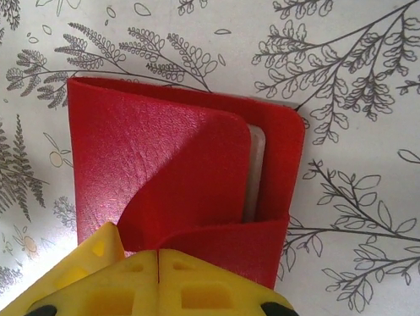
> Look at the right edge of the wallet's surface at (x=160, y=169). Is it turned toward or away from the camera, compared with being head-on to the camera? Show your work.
Normal (right, down, forward): (-0.44, 0.34, -0.83)
Result: Toward
